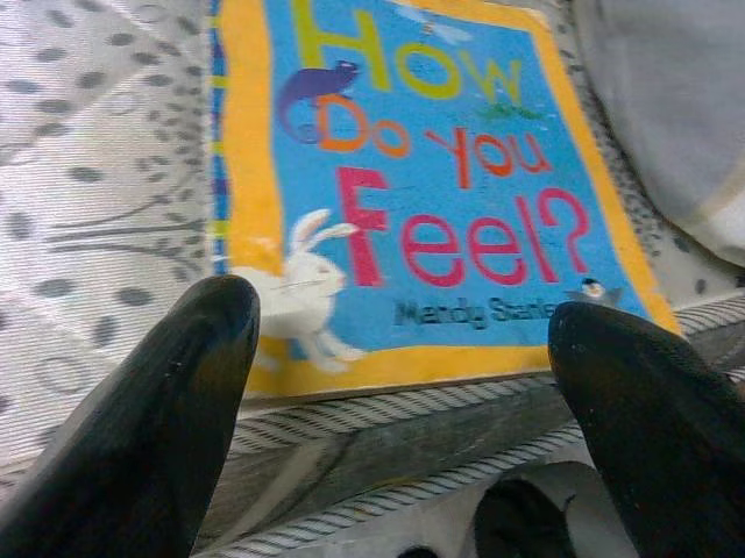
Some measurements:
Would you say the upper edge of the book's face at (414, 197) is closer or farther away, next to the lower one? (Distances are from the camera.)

farther away

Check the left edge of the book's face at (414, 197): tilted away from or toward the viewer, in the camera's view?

toward the viewer

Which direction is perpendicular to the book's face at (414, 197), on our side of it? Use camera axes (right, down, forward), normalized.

x=0.30, y=-0.39, z=-0.87

